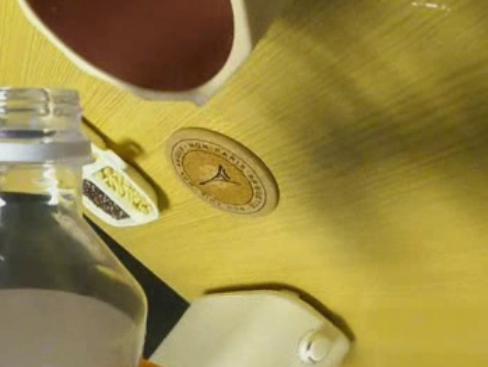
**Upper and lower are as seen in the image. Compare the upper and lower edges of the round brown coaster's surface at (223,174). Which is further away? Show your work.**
Normal (right, down, forward): [-0.50, 0.63, -0.60]
Result: lower

